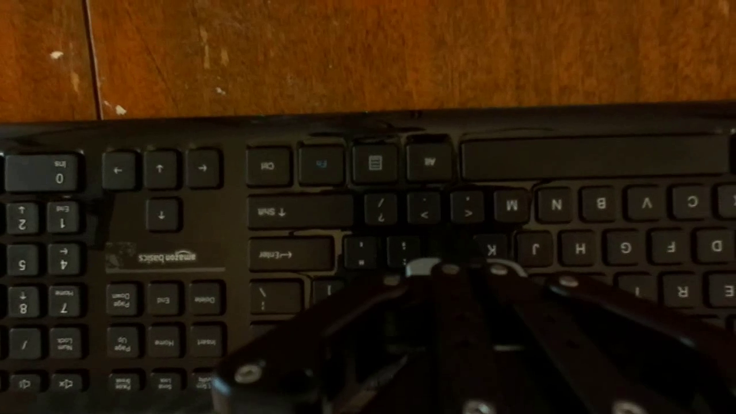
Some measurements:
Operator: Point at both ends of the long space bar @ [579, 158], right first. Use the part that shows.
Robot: [730, 155] and [461, 161]
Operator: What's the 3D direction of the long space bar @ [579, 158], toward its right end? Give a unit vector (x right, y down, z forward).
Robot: [1.00, -0.01, -0.05]
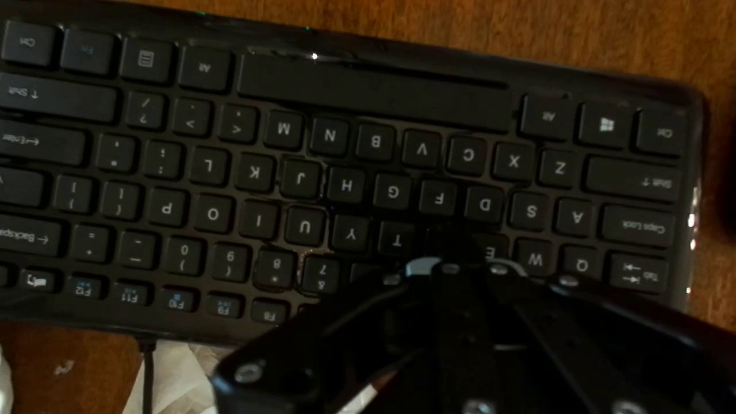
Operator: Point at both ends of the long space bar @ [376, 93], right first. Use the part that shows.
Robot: [512, 112] and [239, 74]
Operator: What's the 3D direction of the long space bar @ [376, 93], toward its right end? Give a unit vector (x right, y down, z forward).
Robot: [0.99, 0.14, 0.00]
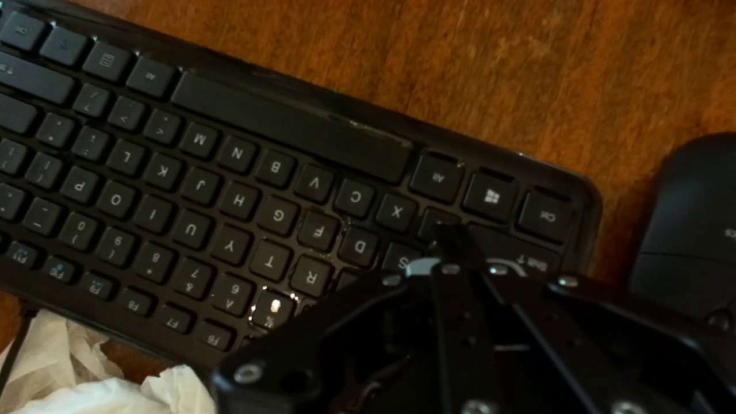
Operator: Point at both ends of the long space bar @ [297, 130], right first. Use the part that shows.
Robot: [404, 169] and [175, 85]
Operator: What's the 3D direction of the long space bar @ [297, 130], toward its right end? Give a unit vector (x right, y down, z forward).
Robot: [0.93, 0.35, -0.12]
